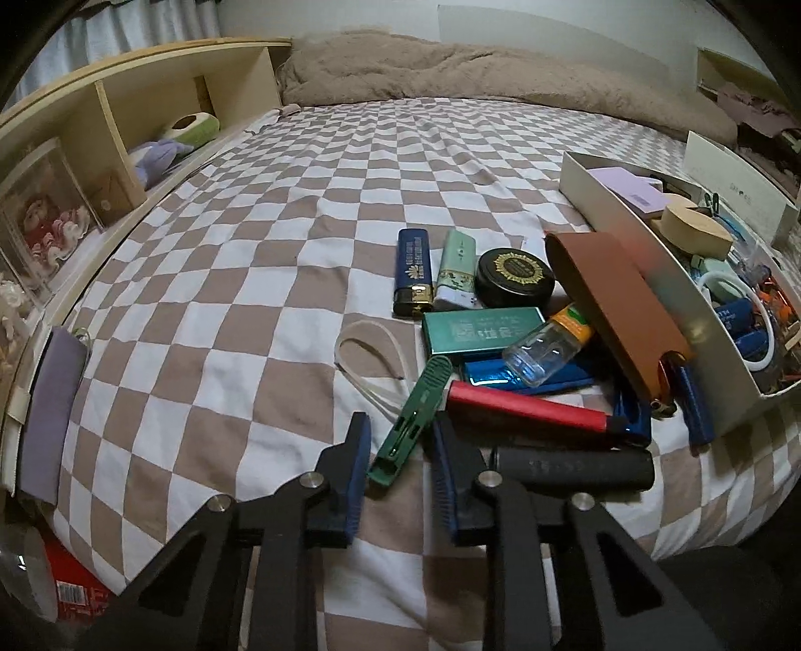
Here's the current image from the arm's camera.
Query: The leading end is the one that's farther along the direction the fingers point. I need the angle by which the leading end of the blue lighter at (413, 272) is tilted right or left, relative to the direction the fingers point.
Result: right by 2°
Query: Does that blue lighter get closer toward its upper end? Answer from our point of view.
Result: no
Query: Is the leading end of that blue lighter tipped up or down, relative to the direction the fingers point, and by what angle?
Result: up by 36°
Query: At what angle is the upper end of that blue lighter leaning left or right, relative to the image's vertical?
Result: left by 1°
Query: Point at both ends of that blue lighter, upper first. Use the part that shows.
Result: (412, 228) and (413, 316)
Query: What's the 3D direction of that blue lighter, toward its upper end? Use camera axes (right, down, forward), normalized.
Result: (0.02, -0.75, 0.67)
